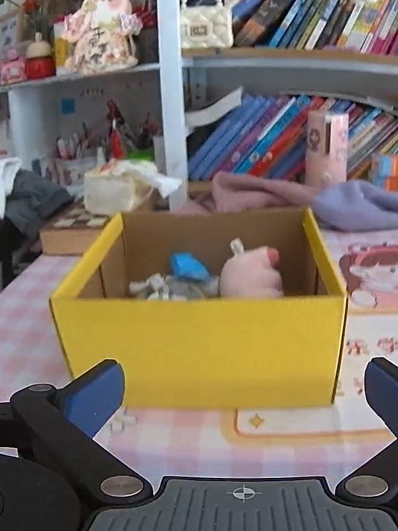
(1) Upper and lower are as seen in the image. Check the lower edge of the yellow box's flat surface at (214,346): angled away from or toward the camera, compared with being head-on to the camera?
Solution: Away from the camera.
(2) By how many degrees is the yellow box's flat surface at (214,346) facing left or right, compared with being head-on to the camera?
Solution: Left by 4°.
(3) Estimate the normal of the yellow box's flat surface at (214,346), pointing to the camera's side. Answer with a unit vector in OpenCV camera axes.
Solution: [-0.09, 0.46, -0.88]
